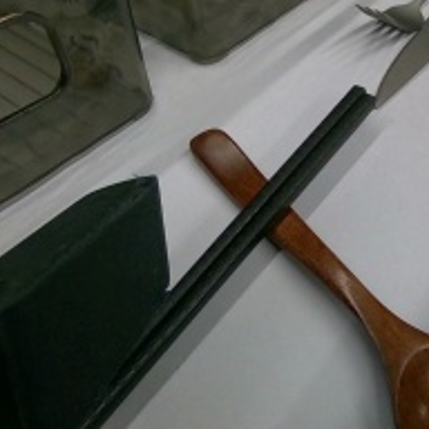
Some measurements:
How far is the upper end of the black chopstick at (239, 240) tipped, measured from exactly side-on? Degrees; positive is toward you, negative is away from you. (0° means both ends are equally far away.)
-23
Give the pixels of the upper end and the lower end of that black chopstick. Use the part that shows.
(365, 91) and (83, 425)
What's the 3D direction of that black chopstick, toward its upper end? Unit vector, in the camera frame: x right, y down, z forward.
[0.63, -0.70, 0.34]
